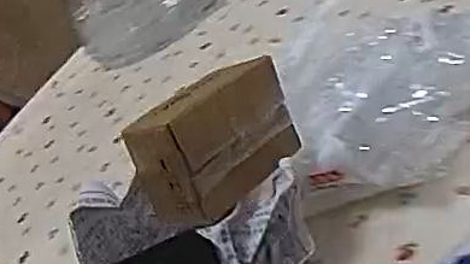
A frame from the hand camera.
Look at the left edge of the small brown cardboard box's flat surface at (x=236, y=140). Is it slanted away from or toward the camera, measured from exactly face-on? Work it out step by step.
Normal (right, down, forward): [0.67, -0.10, -0.74]
Result: Toward.
